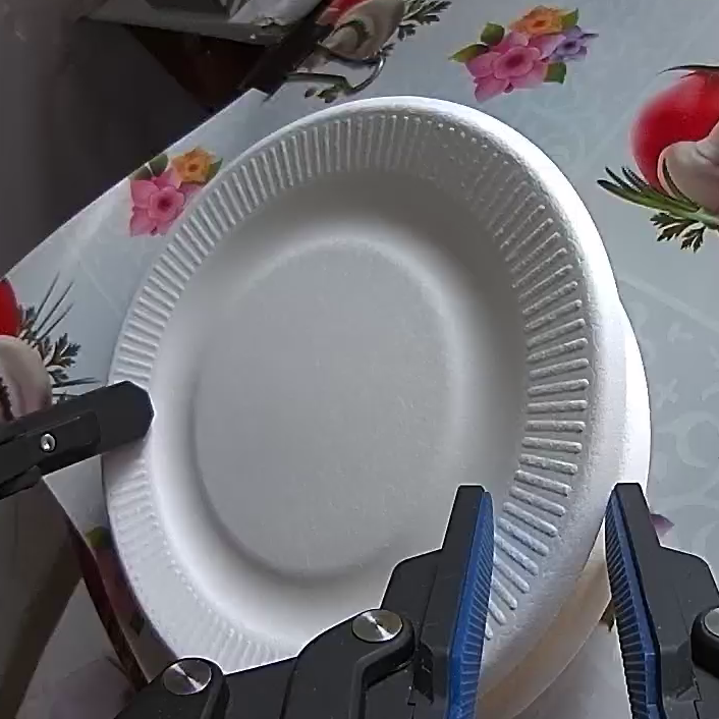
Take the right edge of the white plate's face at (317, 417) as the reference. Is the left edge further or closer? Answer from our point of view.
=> further
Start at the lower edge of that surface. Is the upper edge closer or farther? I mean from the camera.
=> farther
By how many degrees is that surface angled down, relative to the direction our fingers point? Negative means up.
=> -34
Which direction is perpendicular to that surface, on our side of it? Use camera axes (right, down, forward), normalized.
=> x=-0.56, y=-0.29, z=-0.78
